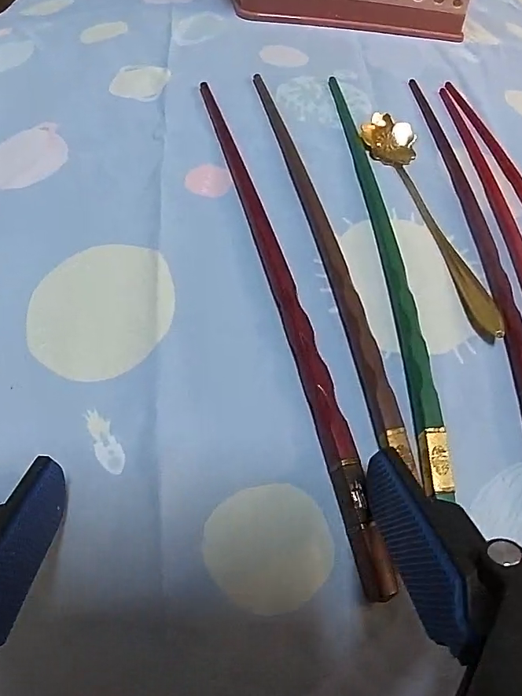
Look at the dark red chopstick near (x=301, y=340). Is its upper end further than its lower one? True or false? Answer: true
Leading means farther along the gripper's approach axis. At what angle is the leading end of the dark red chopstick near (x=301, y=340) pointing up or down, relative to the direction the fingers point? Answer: up by 42°
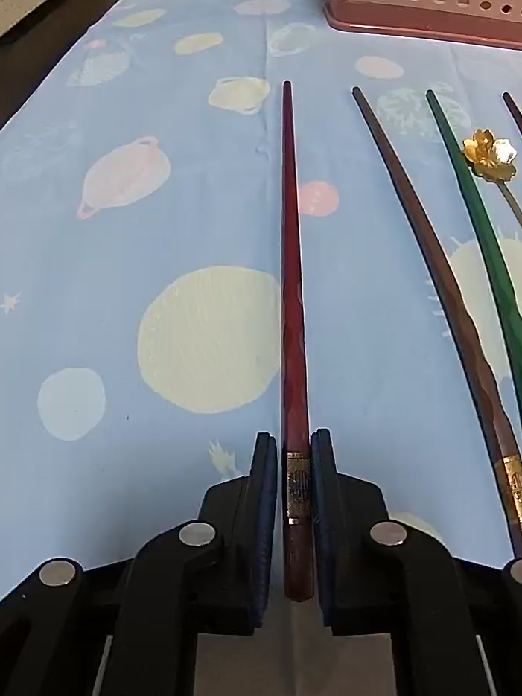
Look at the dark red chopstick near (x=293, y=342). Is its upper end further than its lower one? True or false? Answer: true
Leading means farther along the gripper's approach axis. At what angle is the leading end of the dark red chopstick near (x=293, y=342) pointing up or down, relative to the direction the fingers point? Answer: up by 42°
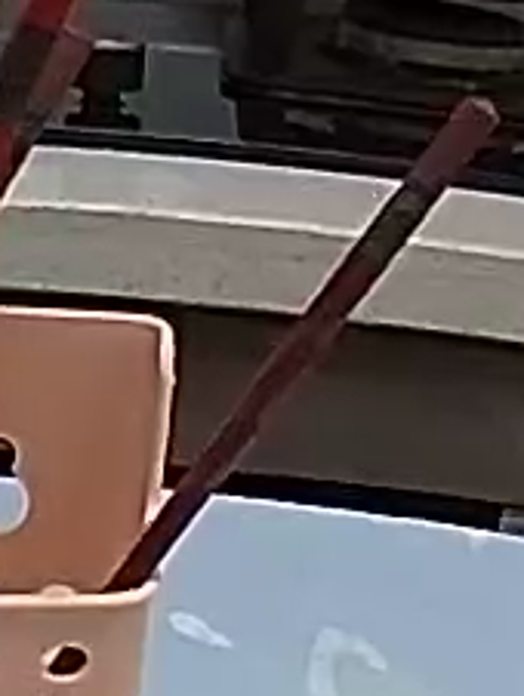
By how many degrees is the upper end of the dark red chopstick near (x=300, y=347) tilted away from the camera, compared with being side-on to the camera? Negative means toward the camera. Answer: -8
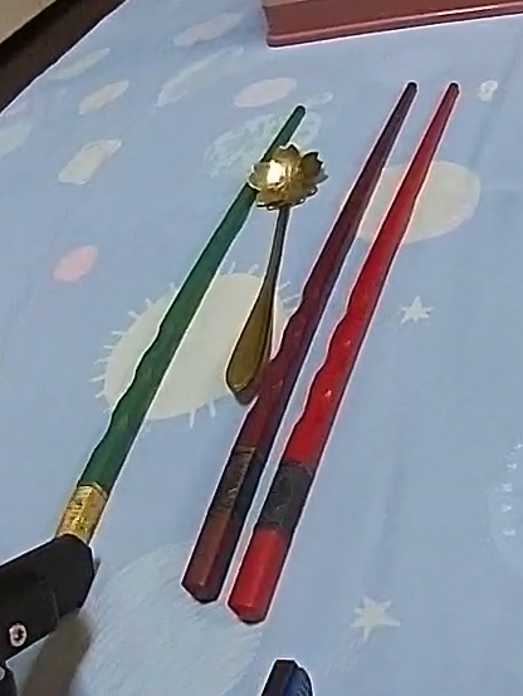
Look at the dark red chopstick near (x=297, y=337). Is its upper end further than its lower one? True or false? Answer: true
